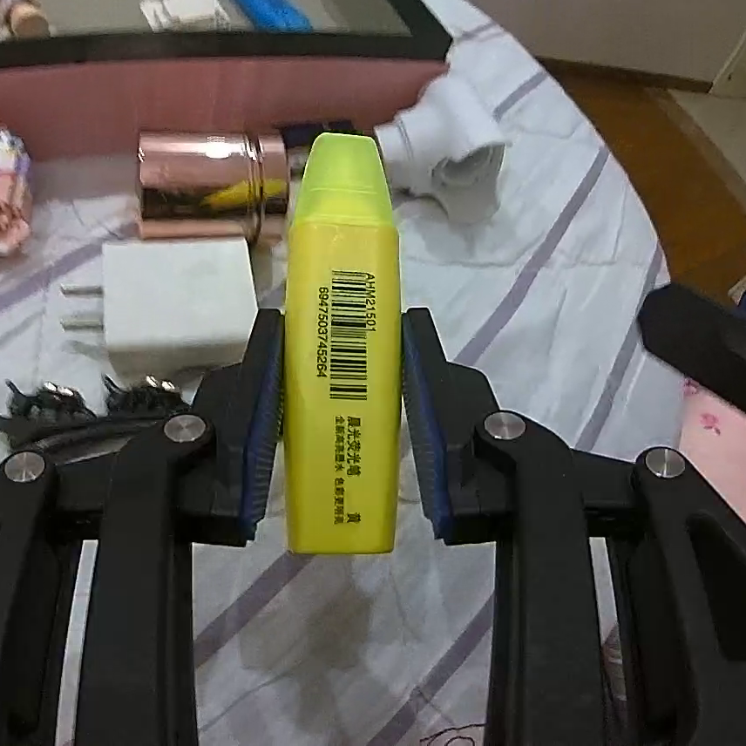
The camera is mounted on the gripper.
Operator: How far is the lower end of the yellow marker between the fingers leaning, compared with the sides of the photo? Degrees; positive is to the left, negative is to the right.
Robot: 1
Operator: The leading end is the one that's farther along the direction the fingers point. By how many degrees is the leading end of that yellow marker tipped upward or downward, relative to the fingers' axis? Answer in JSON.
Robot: {"direction": "up", "degrees": 41}
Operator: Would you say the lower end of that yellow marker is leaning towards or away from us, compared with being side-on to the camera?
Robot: Towards
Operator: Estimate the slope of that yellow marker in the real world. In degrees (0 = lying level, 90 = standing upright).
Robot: 11°
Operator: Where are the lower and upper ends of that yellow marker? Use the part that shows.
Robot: <335, 553> and <344, 133>
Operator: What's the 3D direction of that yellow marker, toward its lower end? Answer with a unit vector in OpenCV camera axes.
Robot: (0.00, 0.97, -0.24)
